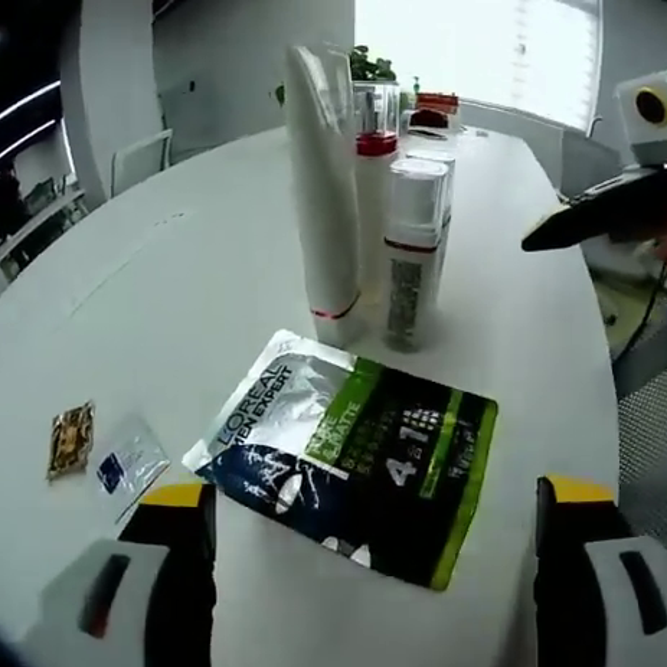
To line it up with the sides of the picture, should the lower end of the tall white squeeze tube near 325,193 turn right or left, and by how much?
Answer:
turn it 4 deg left
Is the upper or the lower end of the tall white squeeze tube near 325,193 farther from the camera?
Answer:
lower
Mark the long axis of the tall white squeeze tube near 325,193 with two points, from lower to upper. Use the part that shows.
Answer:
339,346 and 317,44
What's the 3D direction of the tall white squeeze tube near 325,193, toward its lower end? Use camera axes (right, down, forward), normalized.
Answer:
x=0.09, y=0.70, z=0.71
